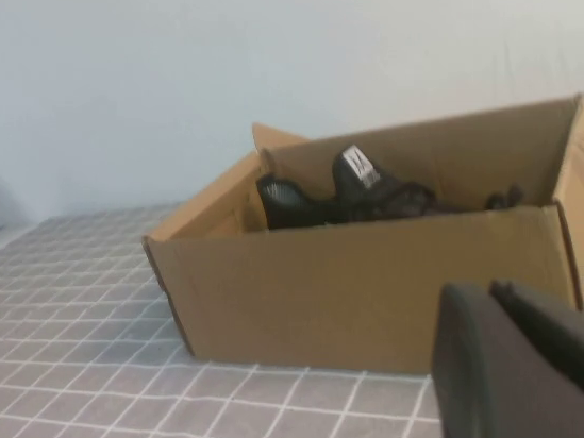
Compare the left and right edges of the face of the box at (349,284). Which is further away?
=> the left edge
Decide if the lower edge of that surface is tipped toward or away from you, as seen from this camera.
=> away from me
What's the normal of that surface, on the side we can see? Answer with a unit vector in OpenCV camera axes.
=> [-0.41, 0.45, -0.79]
